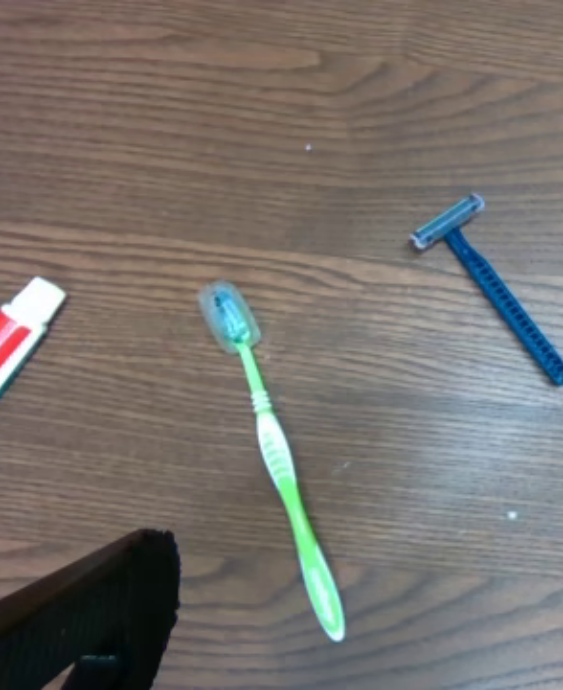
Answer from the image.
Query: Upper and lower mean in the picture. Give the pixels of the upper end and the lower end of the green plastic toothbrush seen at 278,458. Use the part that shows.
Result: 221,280 and 338,641
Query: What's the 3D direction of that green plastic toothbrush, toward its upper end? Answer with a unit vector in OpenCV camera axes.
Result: x=-0.29, y=-0.93, z=0.21
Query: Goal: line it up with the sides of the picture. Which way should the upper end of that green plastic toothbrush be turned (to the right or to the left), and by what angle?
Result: Turn it right by 18 degrees.
